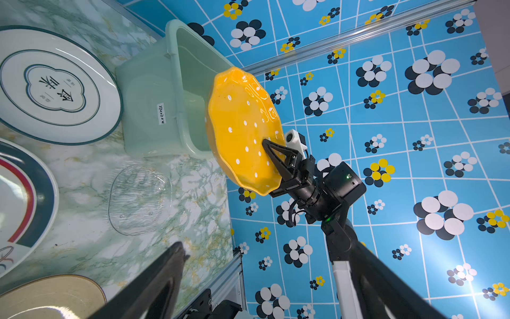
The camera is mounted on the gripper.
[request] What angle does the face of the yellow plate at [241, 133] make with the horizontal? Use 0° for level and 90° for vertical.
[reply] 18°
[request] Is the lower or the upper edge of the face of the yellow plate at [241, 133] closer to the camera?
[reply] lower
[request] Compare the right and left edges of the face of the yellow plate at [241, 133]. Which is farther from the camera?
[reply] right
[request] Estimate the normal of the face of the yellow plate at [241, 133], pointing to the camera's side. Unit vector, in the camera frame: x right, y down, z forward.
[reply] (0.74, -0.16, -0.65)
